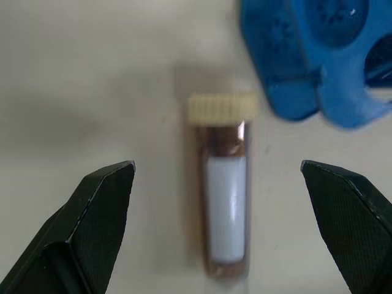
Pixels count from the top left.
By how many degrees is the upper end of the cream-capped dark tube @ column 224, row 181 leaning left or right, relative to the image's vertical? 2° left
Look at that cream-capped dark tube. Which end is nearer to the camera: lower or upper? upper
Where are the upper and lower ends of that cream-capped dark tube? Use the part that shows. column 221, row 94 and column 227, row 278
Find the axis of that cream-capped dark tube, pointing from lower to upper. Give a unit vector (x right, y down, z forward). [-0.07, -0.95, -0.31]
